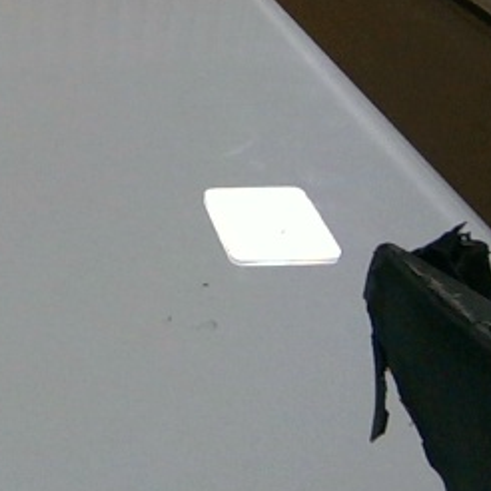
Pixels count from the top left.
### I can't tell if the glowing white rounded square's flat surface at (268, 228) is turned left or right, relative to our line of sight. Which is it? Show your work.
Normal (right, down, forward): x=0.19, y=-0.78, z=-0.60
Result: right

